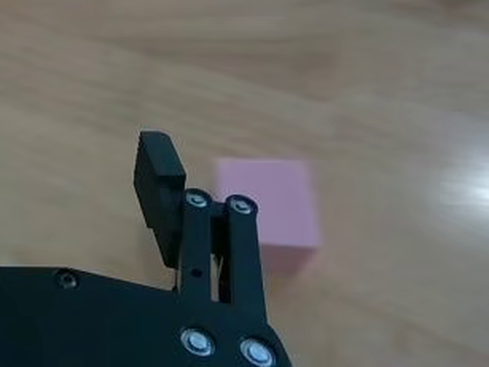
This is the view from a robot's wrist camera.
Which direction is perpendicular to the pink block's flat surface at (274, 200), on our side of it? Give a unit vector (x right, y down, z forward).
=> (0.10, -0.39, -0.92)
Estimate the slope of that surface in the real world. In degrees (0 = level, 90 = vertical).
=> 2 deg
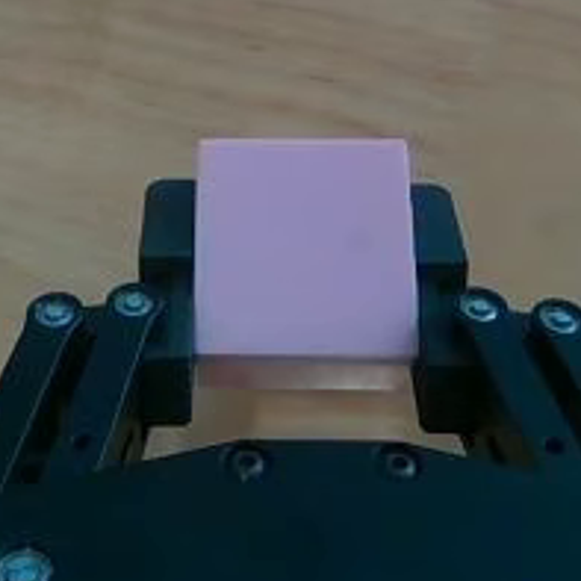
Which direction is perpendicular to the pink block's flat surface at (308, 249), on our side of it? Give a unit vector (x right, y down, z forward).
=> (-0.01, -0.35, -0.94)
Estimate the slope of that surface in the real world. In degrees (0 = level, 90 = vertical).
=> 9 deg
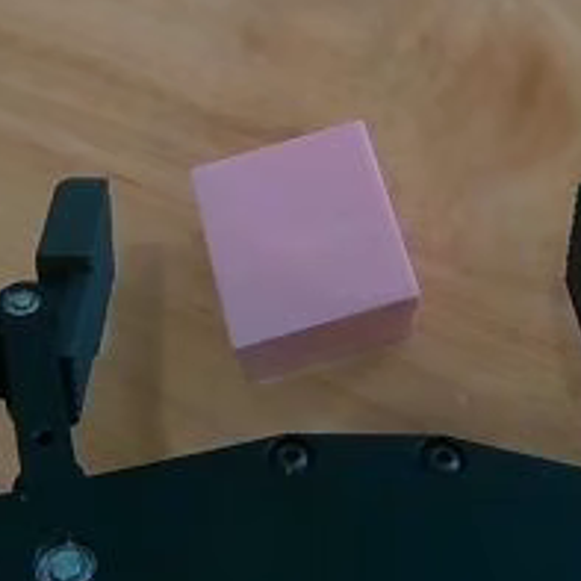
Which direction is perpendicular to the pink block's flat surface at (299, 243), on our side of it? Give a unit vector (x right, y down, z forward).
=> (-0.09, -0.23, -0.97)
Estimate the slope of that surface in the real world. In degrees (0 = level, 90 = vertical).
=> 2 deg
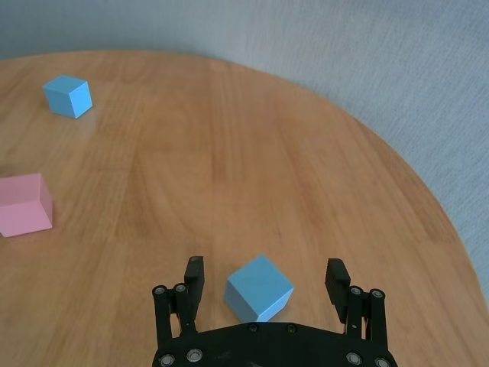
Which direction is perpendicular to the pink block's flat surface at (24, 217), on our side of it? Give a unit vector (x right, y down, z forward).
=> (0.43, 0.65, -0.63)
